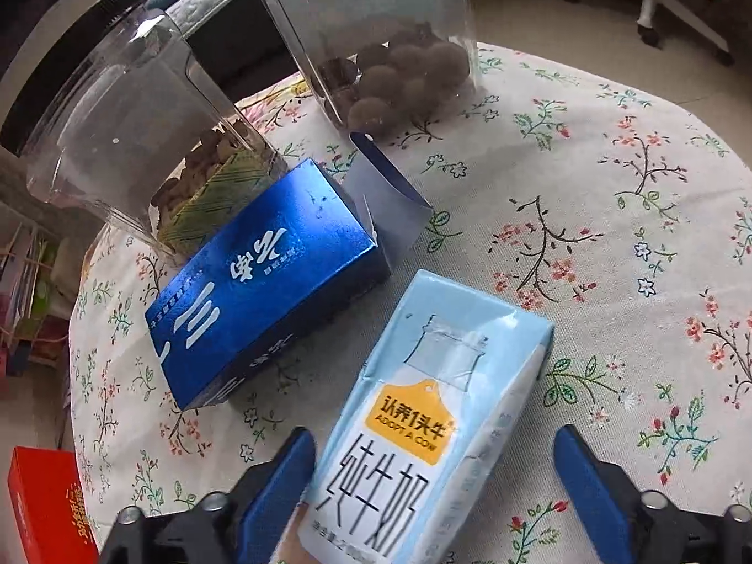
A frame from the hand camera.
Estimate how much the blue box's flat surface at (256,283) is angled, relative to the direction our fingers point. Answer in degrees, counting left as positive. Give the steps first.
Normal (right, down, forward): (-0.24, -0.30, -0.92)
Fingers: (0.16, -0.09, 0.98)
Result: 6
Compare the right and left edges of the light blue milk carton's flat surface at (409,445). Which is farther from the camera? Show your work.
Normal (right, down, forward): (-0.40, -0.46, -0.79)
Result: left
